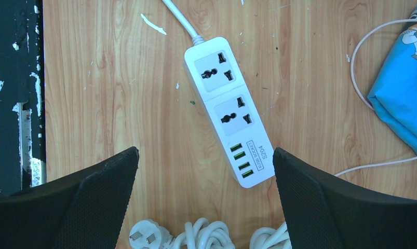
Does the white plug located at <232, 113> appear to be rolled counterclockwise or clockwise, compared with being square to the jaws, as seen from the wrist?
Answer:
counterclockwise
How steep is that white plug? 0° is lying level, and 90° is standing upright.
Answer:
0 degrees
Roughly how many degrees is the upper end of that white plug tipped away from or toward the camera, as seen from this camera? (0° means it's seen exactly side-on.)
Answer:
toward by 6 degrees
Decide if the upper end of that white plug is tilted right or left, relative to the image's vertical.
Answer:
left
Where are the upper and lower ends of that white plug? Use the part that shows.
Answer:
<203, 41> and <259, 183>
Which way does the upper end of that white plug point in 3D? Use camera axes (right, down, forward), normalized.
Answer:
(-0.38, -0.92, -0.10)
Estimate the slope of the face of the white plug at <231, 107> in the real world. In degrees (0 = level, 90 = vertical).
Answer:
0 degrees
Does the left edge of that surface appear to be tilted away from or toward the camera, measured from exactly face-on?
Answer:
toward
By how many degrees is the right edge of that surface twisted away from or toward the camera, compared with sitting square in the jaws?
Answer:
away by 9 degrees
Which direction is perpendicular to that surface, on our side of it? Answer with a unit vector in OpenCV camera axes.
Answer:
(0.13, 0.05, -0.99)
